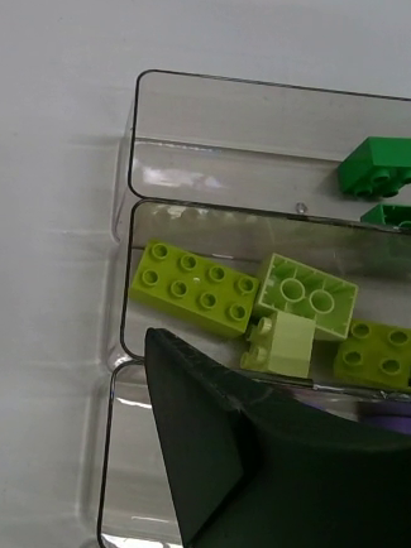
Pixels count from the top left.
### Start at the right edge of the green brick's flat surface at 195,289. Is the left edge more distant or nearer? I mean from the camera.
Nearer

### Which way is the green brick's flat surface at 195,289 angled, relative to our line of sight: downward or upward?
Up

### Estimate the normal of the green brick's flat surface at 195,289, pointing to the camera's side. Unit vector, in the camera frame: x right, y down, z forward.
x=0.29, y=-0.31, z=-0.91

